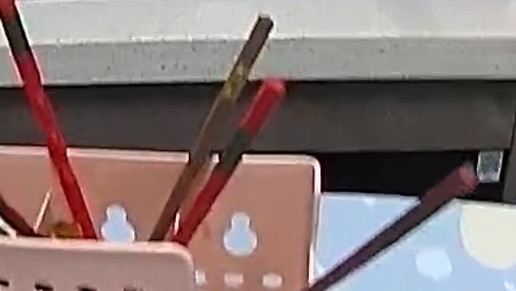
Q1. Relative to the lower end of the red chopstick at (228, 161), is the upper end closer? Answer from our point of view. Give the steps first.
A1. Ends: upper (278, 78); lower (178, 243)
Axis, lower to upper (right, down, forward): (0.45, -0.71, -0.54)
Result: Yes.

